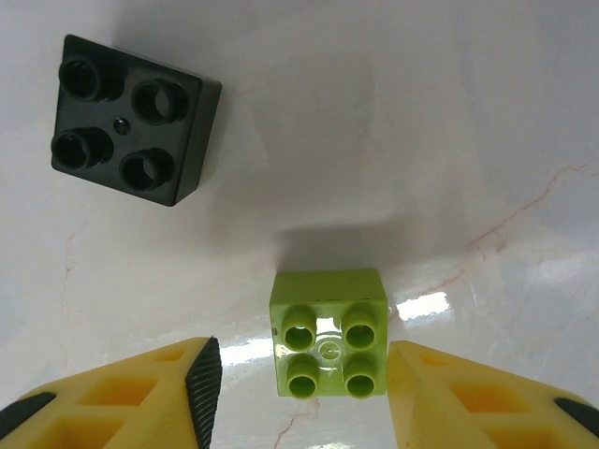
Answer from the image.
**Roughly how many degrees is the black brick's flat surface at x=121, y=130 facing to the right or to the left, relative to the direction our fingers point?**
right by 1 deg

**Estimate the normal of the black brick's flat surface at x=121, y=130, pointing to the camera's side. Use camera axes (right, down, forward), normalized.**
[0.01, 0.31, -0.95]

